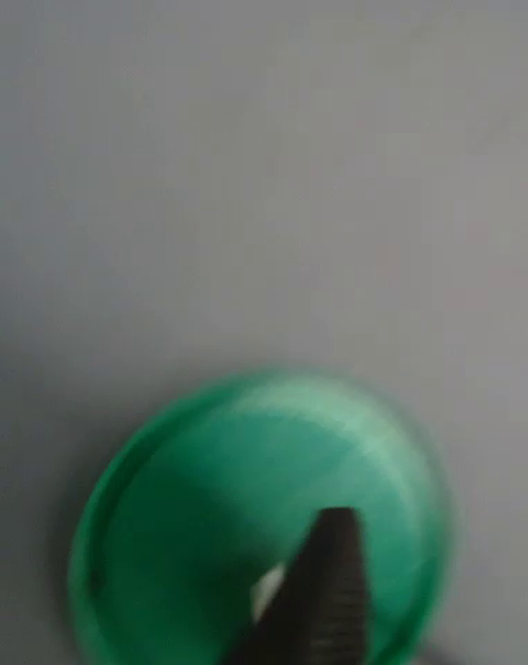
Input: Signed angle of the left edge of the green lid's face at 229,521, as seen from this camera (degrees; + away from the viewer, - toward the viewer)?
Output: -2
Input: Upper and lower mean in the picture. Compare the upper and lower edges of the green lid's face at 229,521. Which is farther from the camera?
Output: Lower
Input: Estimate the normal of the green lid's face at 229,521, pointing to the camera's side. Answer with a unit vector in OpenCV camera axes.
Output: (0.06, 0.11, -0.99)
